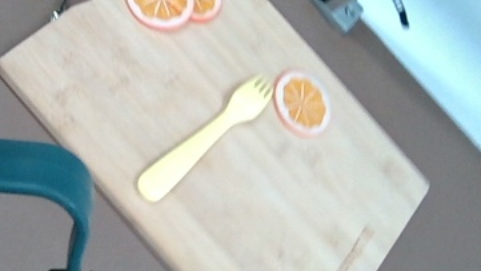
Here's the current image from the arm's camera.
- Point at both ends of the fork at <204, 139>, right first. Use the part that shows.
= <270, 82> and <140, 193>
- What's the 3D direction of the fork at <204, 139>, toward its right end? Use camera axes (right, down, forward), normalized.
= (0.61, -0.56, 0.56)
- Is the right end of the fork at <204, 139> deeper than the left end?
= Yes
